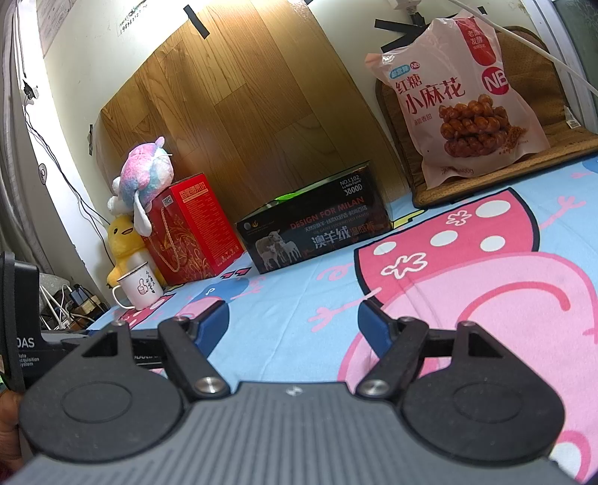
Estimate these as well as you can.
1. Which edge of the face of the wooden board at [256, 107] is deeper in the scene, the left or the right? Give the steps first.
Normal (right, down, forward): x=-0.33, y=0.45, z=-0.83
Result: the left edge
